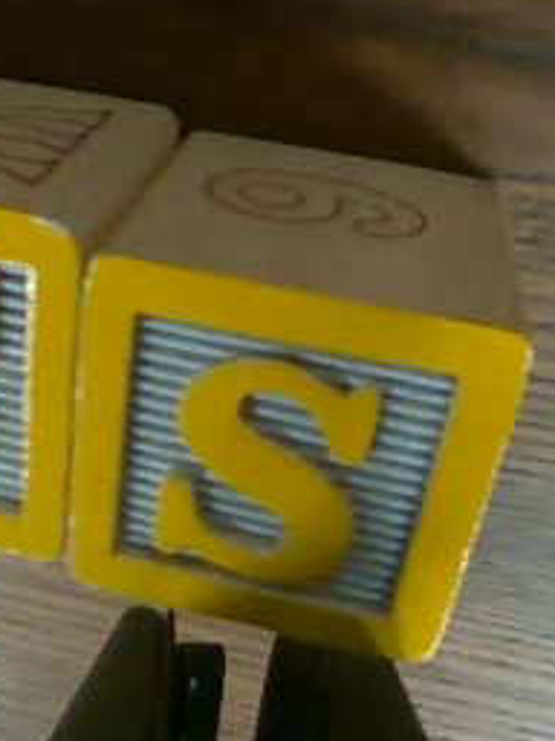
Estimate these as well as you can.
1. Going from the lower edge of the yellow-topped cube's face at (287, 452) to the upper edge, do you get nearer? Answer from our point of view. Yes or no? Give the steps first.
Normal (right, down, forward): [-0.13, 0.50, -0.86]
Result: yes
